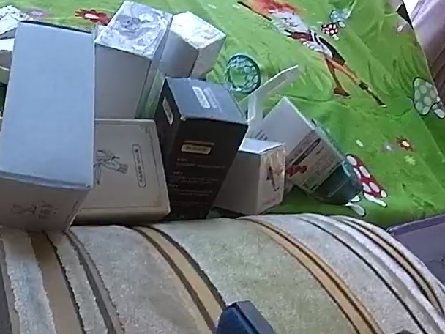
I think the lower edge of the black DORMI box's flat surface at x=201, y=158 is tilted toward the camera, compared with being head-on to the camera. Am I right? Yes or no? No.
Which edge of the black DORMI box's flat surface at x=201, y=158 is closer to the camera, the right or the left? Left.
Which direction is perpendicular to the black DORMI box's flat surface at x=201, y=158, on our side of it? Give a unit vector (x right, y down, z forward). x=0.39, y=0.64, z=-0.66
